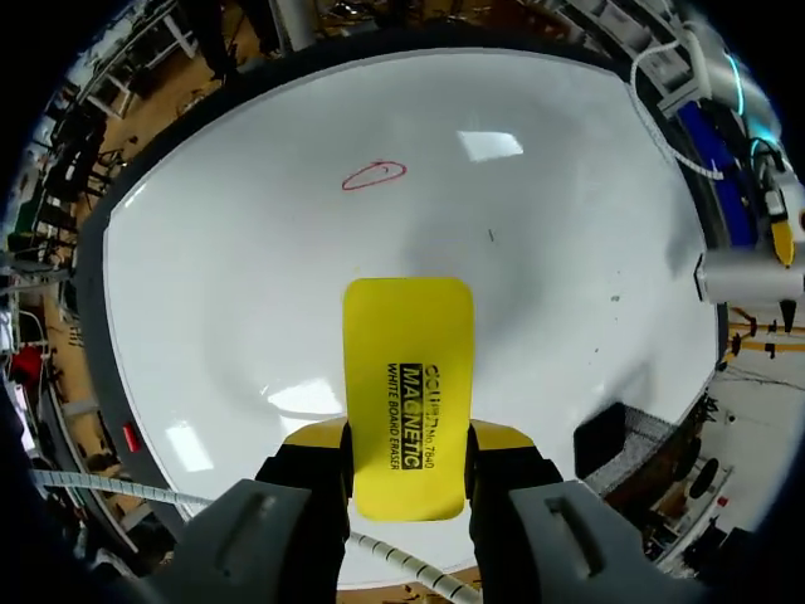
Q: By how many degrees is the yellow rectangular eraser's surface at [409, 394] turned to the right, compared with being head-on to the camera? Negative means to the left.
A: 2
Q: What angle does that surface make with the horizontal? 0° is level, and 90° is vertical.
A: 6 degrees
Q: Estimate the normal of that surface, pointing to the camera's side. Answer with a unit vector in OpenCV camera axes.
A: (0.02, -0.13, -0.99)
